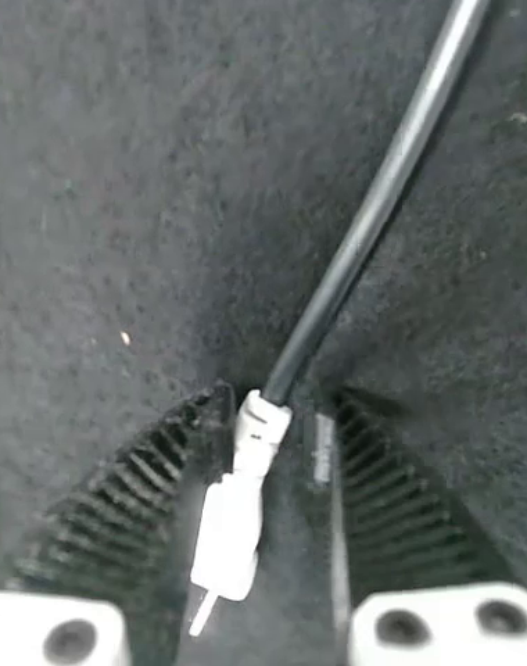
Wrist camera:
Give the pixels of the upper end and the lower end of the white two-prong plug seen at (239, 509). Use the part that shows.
(263, 392) and (212, 639)
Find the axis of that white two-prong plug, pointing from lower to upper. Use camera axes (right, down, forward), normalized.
[0.17, -0.86, -0.48]
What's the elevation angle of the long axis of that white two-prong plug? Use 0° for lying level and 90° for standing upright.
1 deg
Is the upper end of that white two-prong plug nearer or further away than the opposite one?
nearer
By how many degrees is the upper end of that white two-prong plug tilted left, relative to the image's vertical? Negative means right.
-12
